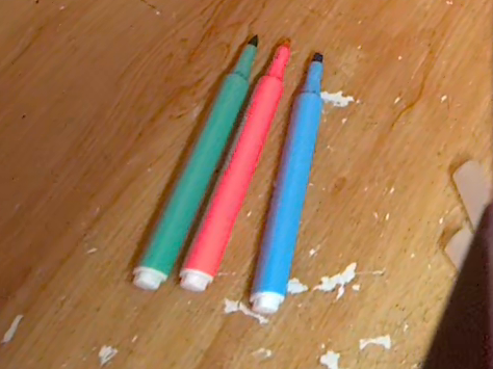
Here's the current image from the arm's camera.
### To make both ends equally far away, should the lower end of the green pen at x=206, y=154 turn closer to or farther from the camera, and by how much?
turn it 16° farther from the camera

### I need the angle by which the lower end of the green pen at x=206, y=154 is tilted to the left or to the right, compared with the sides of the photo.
23° left

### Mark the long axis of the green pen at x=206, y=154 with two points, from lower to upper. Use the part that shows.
x=147, y=290 and x=256, y=37

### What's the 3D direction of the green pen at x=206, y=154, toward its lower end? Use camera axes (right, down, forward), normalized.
(-0.31, 0.91, -0.26)

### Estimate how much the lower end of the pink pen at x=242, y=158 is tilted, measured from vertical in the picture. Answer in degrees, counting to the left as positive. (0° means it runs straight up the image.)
21

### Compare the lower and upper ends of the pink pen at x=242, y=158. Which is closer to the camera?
lower

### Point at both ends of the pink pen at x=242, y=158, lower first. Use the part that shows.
x=192, y=291 and x=285, y=43

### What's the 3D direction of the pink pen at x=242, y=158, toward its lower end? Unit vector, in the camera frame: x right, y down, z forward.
(-0.29, 0.91, -0.29)

